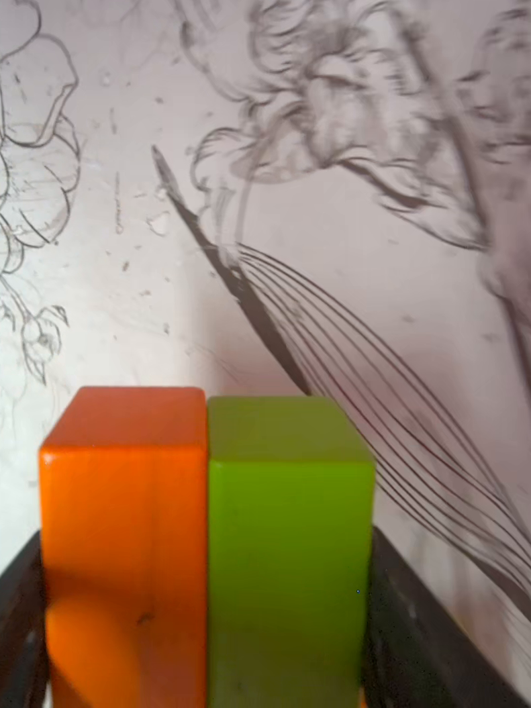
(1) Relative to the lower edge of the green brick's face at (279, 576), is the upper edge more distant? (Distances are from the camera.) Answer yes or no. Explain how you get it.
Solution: Normal (right, down, forward): [0.11, 0.26, -0.96]
Result: No.
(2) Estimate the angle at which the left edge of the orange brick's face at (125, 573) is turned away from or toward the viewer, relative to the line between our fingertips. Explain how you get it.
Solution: Normal (right, down, forward): [0.13, 0.25, -0.96]
Line between the fingertips: [0.99, 0.00, 0.13]
Result: 0°.
